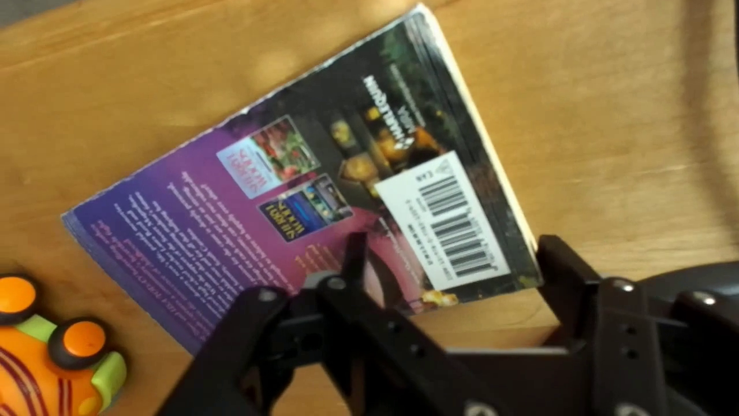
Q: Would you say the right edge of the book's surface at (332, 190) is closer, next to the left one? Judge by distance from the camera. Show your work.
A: Normal (right, down, forward): x=-0.12, y=0.48, z=-0.87
Result: Yes
